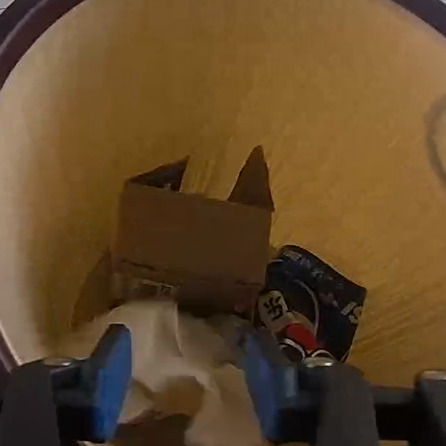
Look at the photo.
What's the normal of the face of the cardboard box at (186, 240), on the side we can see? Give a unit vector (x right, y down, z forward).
[0.25, -0.20, -0.95]
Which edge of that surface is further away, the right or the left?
Right
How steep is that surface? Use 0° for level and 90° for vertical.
12°
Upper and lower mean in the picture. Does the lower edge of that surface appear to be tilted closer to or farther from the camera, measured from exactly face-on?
Closer
